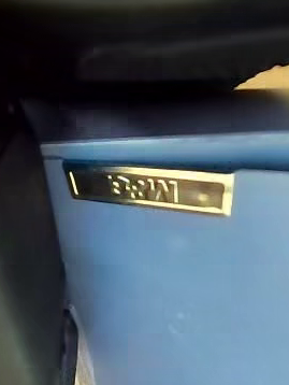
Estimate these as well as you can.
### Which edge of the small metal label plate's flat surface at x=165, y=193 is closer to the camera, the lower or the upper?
Upper

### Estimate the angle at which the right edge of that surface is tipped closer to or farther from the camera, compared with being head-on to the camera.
Closer by 6 deg

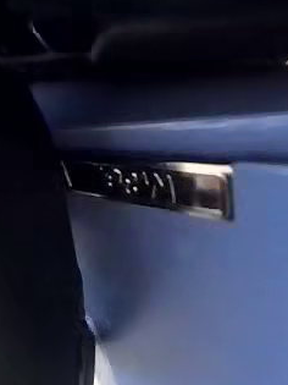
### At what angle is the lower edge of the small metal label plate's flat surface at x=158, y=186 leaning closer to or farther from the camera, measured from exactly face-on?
Farther by 34 deg

